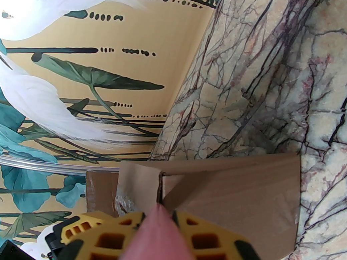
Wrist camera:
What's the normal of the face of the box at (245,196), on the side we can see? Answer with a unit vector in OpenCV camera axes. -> [0.38, -0.09, -0.92]
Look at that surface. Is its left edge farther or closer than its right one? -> closer
